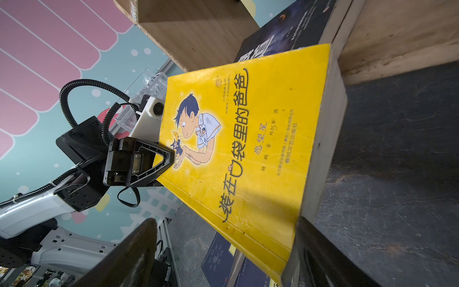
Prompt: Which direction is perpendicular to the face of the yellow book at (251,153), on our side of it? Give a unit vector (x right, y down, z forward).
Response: (-0.68, -0.05, -0.73)

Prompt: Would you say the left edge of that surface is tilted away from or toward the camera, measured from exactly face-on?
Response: Away

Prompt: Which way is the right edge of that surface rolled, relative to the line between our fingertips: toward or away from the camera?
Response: Toward

